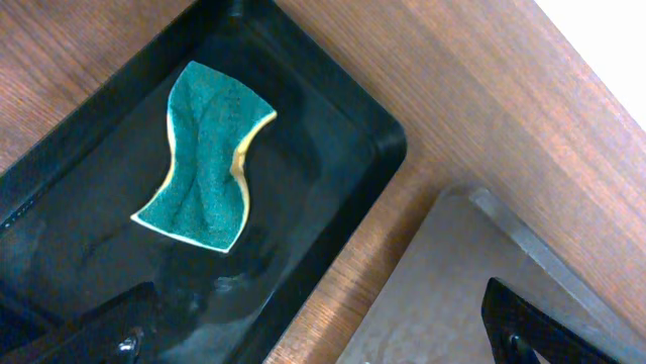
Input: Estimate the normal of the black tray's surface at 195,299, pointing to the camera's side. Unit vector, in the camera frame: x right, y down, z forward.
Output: (0.33, -0.08, -0.94)
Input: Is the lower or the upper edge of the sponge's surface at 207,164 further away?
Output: The upper edge
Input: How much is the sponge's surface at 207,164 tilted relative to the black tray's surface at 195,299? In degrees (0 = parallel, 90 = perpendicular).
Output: 1 degree
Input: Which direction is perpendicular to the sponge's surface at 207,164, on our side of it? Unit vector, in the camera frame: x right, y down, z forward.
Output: (0.33, -0.10, -0.94)
